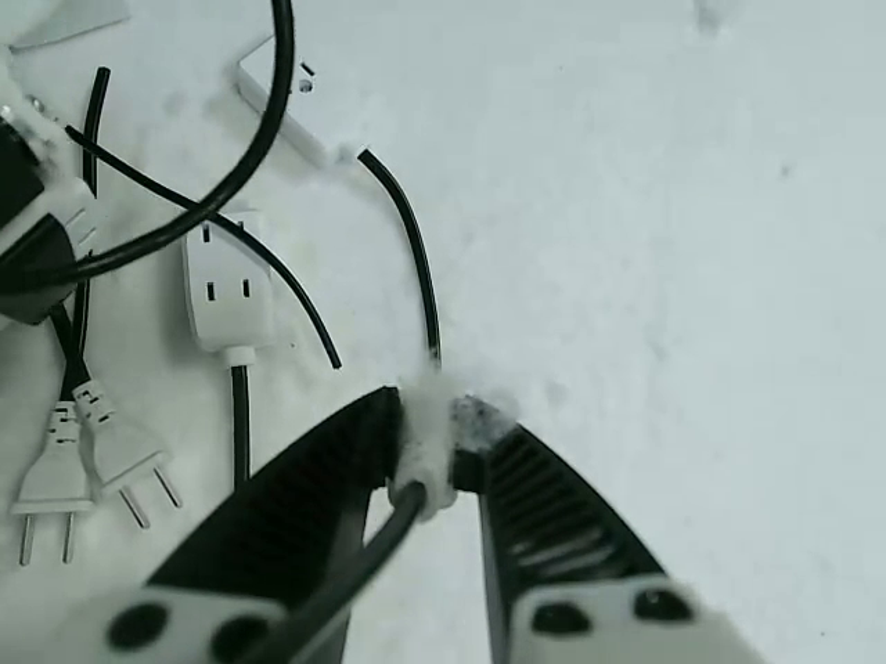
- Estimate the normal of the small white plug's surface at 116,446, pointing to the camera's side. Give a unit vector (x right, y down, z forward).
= [0.24, -0.21, -0.95]
